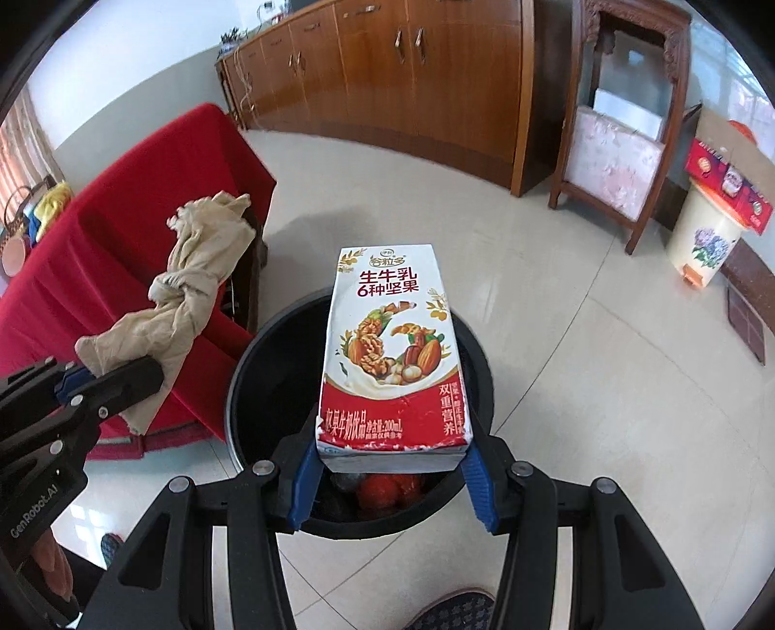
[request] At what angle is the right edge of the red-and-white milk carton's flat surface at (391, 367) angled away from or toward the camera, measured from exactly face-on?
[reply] Toward by 6°.
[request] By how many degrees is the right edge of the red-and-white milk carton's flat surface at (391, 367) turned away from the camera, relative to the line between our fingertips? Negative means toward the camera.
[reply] -5
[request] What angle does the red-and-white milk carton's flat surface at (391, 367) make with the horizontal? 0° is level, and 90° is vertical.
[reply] 6°.
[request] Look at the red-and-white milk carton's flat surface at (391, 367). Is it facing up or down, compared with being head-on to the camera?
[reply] Up.
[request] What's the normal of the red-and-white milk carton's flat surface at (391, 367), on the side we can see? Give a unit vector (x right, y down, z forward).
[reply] (-0.09, -0.69, -0.72)
